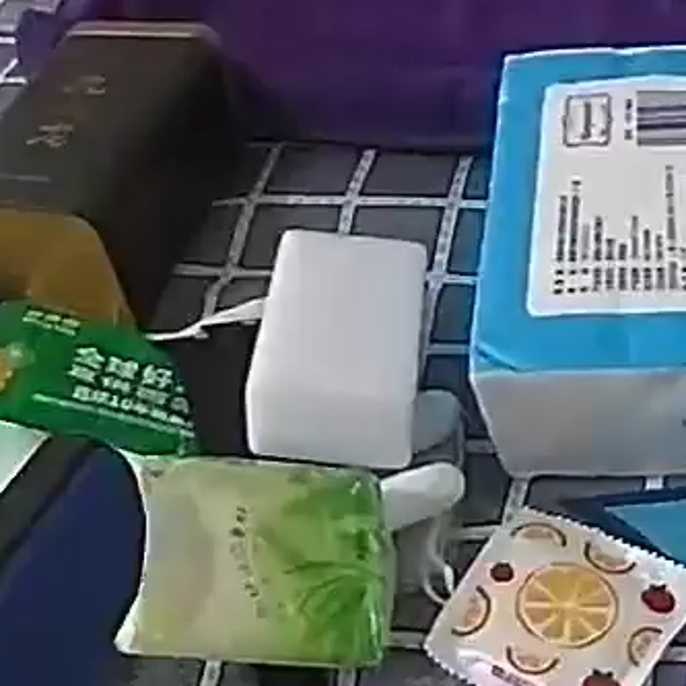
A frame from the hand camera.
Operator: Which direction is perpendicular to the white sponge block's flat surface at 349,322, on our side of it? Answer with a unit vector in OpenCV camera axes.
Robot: (0.02, -0.74, -0.68)
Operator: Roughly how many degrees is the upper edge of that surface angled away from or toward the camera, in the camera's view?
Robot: 48° away
